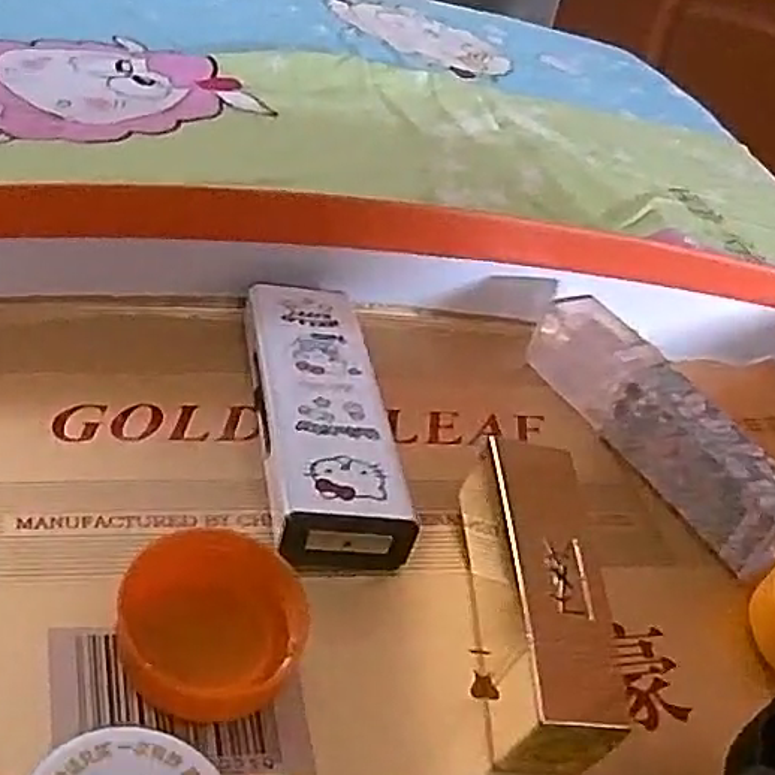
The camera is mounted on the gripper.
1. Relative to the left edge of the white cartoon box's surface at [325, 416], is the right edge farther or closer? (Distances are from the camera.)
Farther
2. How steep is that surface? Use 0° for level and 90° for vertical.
3 degrees
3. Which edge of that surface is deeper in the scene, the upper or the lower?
Upper
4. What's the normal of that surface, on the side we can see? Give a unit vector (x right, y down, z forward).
x=0.25, y=-0.79, z=-0.56
